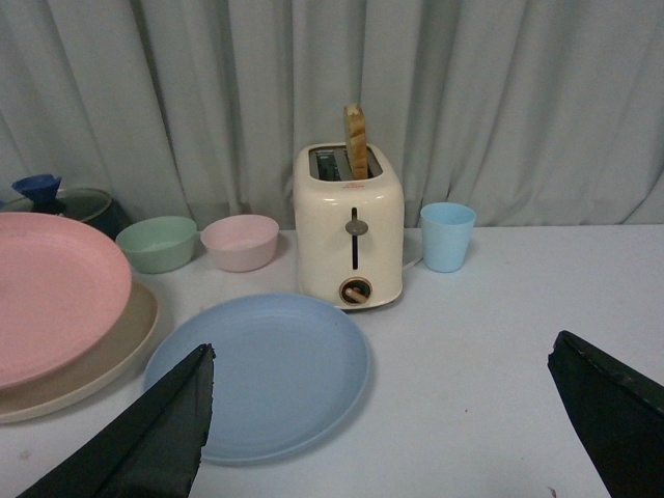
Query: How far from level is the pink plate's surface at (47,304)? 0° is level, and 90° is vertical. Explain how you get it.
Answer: Normal (right, down, forward): [0.27, -0.70, -0.66]
Up: [-0.01, -0.87, -0.50]
Result: 21°
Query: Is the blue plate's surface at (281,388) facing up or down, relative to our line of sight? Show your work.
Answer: Normal (right, down, forward): [-0.05, -0.86, -0.50]
Result: up
